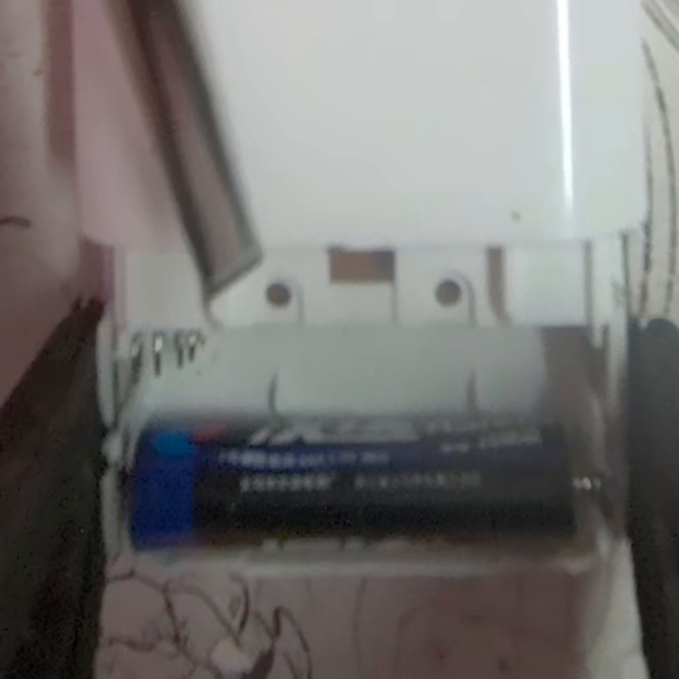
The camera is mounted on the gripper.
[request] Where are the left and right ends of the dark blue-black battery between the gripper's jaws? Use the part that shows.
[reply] <126, 483> and <574, 483>
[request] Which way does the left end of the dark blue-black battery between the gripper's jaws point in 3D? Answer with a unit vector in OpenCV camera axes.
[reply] (-1.00, -0.01, 0.02)
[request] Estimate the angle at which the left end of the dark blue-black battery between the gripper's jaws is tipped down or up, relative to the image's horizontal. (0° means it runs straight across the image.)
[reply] 0 deg
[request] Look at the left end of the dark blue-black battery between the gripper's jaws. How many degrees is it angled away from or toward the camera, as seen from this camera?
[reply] 0 deg
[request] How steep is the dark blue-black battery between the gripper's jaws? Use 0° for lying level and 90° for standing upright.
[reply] 2 deg
